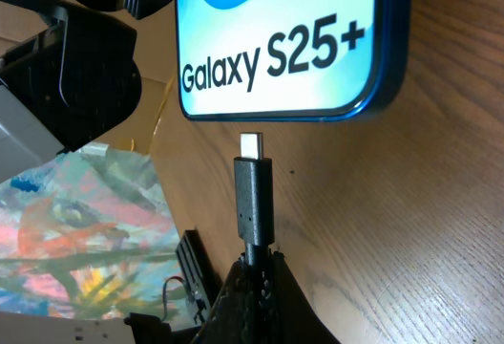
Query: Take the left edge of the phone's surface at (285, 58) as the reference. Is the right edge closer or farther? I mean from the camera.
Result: closer
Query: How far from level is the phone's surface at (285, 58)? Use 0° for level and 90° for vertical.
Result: 12°
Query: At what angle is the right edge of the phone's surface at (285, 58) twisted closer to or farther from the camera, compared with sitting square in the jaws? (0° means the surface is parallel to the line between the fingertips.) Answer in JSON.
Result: {"direction": "closer", "degrees": 49}
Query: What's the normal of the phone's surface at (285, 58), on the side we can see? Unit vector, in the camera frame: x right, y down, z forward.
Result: x=-0.75, y=0.10, z=-0.65
